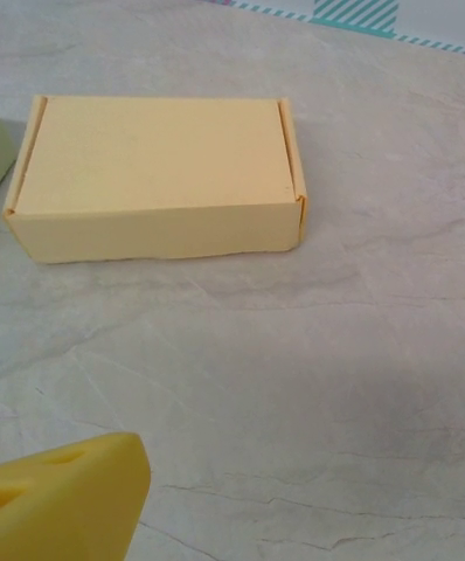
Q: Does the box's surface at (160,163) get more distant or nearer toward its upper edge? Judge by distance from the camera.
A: More distant
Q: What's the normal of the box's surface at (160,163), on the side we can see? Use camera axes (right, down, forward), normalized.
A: [-0.07, -0.58, -0.81]
